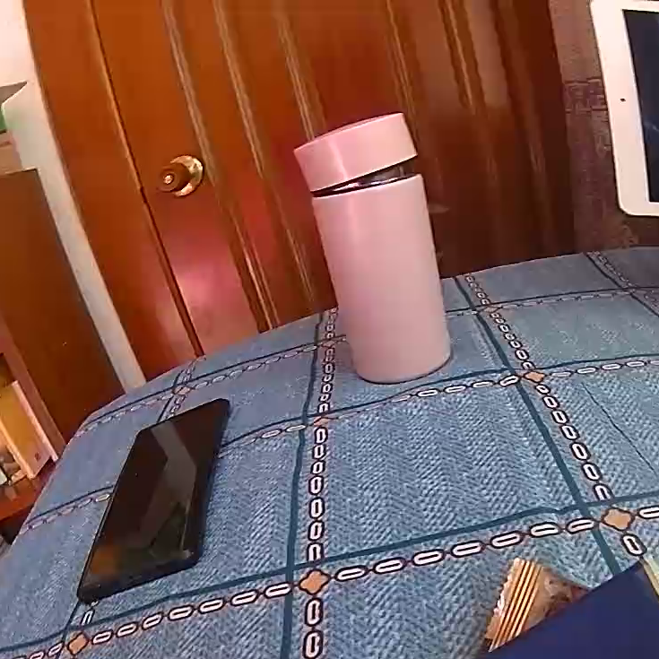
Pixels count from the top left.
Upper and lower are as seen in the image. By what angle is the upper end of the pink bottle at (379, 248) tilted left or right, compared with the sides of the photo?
left by 12°
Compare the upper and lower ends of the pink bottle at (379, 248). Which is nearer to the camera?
the upper end
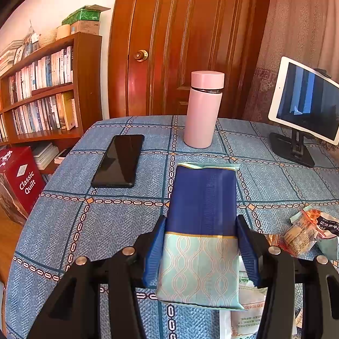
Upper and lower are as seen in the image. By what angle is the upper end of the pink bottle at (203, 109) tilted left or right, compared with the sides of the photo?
right by 7°
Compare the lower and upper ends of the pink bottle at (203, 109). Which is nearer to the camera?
the upper end
